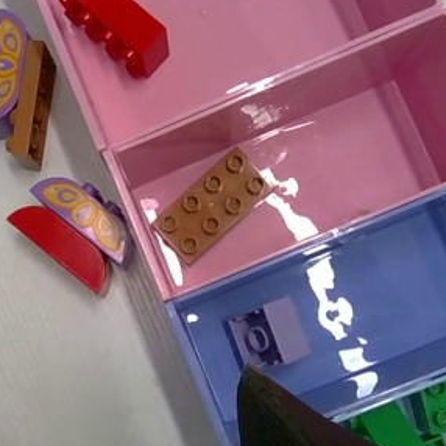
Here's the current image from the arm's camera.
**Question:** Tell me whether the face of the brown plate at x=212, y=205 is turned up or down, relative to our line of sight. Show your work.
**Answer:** Normal (right, down, forward): [0.05, -0.15, -0.99]
Result: Up.

